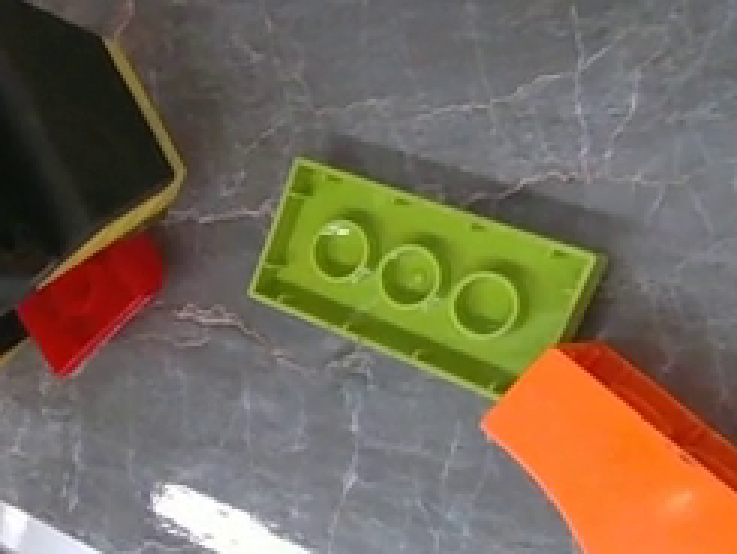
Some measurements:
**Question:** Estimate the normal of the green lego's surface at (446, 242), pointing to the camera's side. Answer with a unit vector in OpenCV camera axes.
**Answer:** (-0.47, 0.08, -0.88)

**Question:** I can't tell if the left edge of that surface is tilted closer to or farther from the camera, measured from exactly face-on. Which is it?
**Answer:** Farther.

